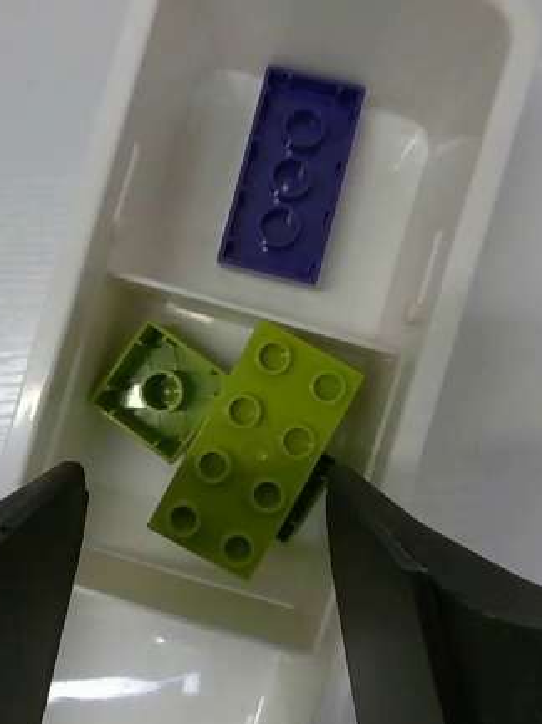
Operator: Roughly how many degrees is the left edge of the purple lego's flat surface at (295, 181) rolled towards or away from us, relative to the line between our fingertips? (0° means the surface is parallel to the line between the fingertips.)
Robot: 0 degrees.
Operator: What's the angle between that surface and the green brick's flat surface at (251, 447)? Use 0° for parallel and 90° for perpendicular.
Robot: 2 degrees.
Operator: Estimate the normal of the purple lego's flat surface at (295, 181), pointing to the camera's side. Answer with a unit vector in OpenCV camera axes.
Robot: [0.05, -0.03, -1.00]
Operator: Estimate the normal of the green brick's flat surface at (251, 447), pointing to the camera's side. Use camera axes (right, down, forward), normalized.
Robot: [0.07, -0.04, -1.00]
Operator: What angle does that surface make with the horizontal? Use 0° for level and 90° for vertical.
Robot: 3 degrees.
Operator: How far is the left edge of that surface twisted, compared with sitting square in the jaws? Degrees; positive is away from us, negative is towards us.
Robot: -1
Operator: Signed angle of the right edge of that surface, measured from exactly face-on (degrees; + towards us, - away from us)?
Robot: -2
